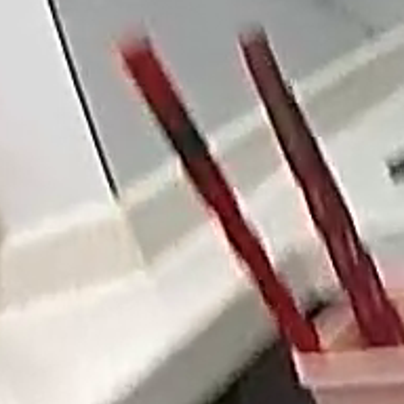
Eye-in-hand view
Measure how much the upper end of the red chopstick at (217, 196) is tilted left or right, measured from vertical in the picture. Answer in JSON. {"direction": "left", "degrees": 30}
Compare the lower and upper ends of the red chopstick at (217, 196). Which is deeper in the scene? The lower end.
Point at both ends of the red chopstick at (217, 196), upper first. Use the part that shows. (128, 35) and (312, 356)
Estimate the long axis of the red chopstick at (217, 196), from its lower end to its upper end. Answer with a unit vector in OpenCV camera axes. (-0.51, -0.84, -0.19)
